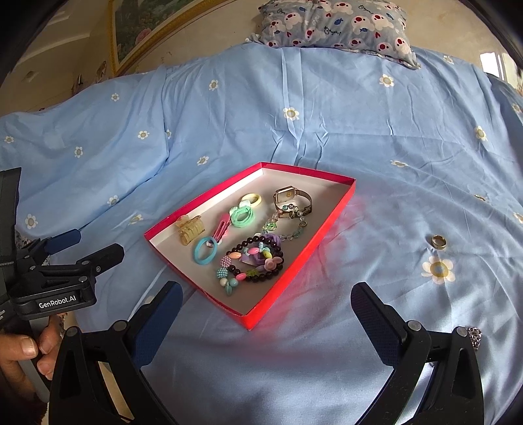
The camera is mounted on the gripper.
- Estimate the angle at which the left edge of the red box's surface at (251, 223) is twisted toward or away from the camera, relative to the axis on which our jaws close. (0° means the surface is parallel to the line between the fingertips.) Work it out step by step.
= Normal (right, down, forward): [-0.15, -0.83, -0.54]
Line between the fingertips: [1.00, 0.00, -0.02]
Result: 8° away
